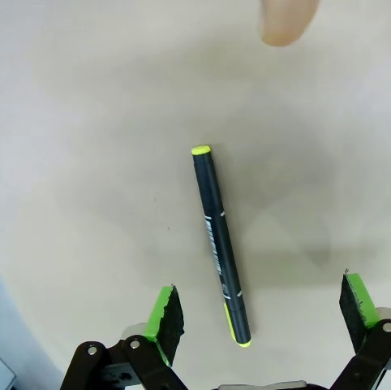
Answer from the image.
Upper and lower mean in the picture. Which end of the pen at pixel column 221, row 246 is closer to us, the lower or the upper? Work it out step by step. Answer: Ends: upper column 200, row 145; lower column 244, row 347
Axis, lower to upper (right, down, forward): x=-0.21, y=-0.93, z=-0.31
Result: Upper
